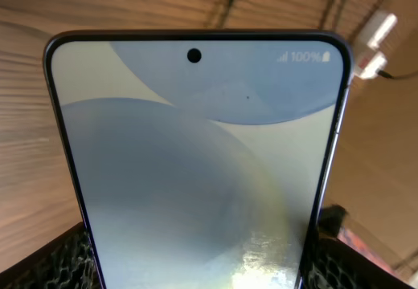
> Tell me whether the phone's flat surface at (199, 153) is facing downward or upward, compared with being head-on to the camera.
Down
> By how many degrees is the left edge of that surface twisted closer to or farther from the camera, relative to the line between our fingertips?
3 degrees farther
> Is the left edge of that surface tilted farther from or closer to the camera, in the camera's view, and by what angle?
4 degrees farther
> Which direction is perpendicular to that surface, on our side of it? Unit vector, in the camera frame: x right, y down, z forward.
x=-0.04, y=0.43, z=-0.90
